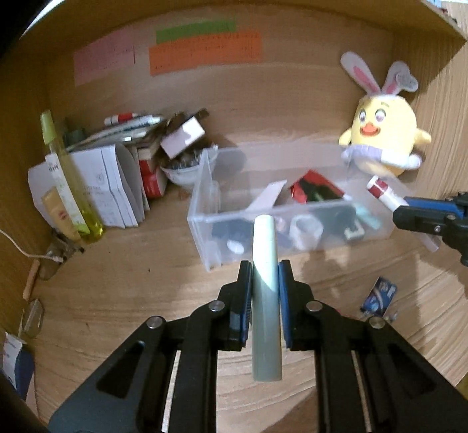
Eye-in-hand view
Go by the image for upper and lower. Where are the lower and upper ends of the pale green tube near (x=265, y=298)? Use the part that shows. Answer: (x=267, y=381) and (x=264, y=214)
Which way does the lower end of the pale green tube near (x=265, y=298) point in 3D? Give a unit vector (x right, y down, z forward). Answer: x=-0.07, y=0.82, z=-0.57
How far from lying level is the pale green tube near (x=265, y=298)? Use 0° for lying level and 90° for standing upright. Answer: 15°
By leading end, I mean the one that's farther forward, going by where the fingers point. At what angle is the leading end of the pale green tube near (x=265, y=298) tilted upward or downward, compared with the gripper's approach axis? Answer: 40° up
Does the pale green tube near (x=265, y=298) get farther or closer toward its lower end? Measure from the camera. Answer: Closer
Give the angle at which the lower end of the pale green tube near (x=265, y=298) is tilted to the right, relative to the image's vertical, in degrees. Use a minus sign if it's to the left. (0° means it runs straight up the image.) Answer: 1
